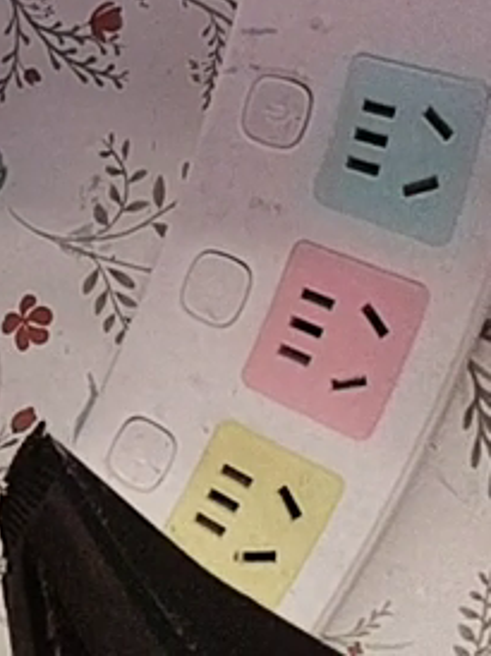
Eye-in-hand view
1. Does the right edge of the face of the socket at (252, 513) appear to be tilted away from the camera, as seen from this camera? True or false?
false
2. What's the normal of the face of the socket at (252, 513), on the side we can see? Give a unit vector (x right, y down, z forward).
(-0.31, -0.01, -0.95)
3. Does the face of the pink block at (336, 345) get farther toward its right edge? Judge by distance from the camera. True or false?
false
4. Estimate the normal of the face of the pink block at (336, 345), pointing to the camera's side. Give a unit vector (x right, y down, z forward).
(-0.31, -0.01, -0.95)
